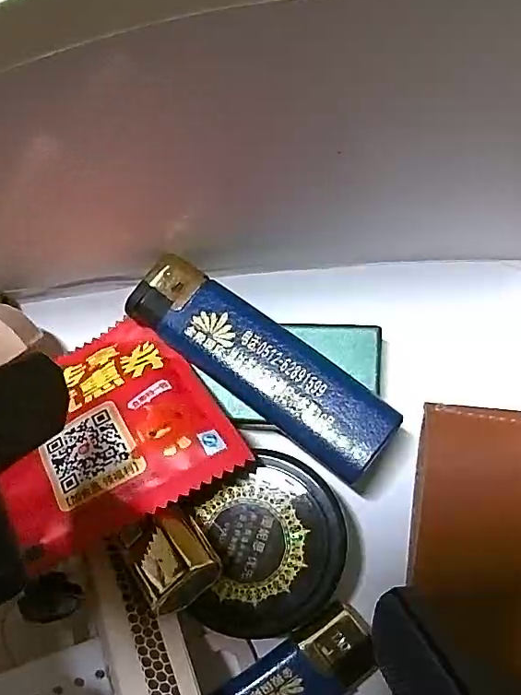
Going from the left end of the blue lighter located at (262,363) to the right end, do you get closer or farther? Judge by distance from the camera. closer
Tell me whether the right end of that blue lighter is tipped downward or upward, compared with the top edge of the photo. down
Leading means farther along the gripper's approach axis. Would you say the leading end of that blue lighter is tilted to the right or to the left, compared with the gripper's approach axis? left
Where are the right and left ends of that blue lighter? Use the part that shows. (376,456) and (144,274)
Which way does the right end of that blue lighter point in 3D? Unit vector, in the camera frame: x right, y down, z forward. x=0.75, y=0.58, z=-0.32
